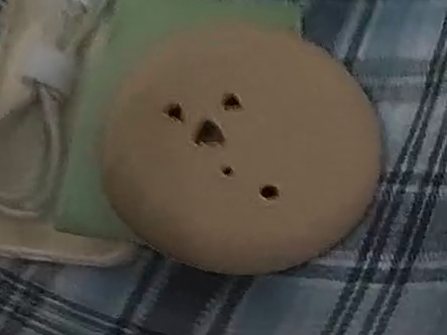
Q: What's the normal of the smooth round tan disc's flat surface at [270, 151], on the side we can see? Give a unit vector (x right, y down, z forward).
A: (0.03, -0.30, -0.95)
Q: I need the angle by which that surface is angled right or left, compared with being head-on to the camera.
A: 5 deg right
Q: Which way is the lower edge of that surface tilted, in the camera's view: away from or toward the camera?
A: toward
